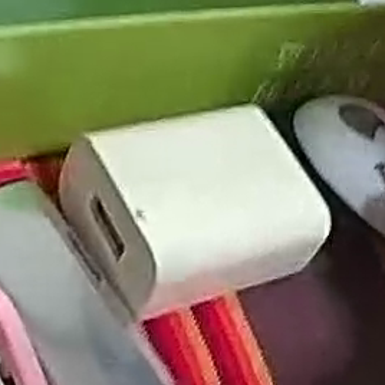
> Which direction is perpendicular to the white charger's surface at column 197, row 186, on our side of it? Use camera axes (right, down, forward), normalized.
(0.36, -0.61, -0.71)
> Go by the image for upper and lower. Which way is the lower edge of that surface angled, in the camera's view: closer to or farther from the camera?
Closer.
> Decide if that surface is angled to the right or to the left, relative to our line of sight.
Right.
